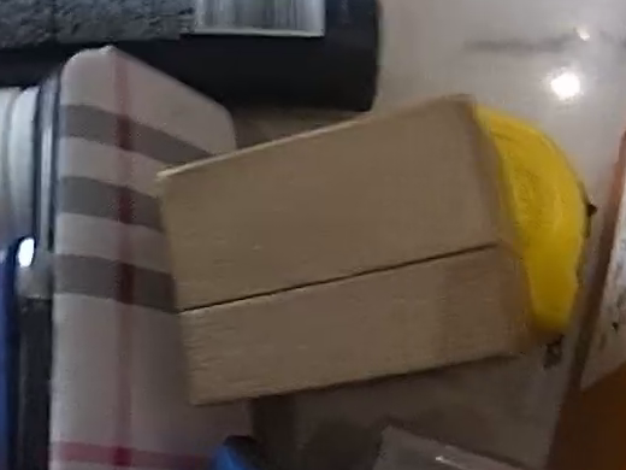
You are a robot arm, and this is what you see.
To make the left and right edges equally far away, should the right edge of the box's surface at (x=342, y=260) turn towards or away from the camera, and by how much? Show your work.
Normal (right, down, forward): (-0.25, -0.07, -0.97)
Result: Turn it 13° away from the camera

